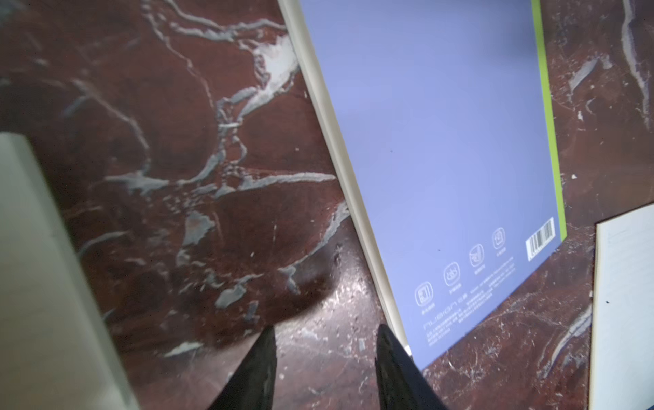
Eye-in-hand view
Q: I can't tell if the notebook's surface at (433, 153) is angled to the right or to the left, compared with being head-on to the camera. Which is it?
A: Right.
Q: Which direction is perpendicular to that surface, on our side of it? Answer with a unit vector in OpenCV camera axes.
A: [0.33, 0.10, -0.94]
